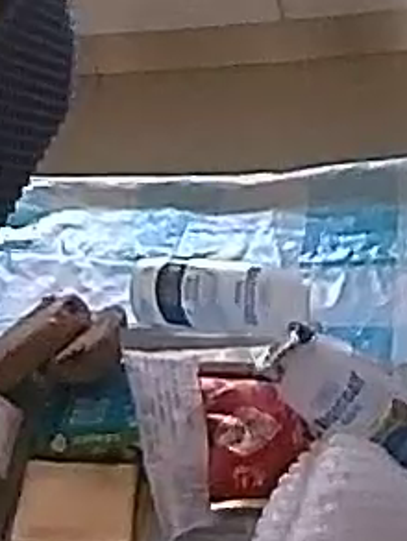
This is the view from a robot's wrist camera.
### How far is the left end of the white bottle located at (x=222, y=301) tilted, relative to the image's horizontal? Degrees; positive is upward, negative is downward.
4

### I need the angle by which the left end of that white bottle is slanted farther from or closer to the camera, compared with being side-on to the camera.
Farther from the camera by 15°.

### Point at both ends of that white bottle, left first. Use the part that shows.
(x=128, y=293) and (x=317, y=306)

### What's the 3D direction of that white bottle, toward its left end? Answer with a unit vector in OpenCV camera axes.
[-0.96, -0.04, 0.28]

